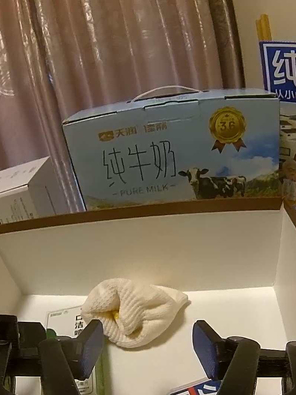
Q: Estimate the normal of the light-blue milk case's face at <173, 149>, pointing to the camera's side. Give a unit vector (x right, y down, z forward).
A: x=-0.01, y=0.43, z=-0.90
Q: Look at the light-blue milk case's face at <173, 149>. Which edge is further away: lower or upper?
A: the lower edge
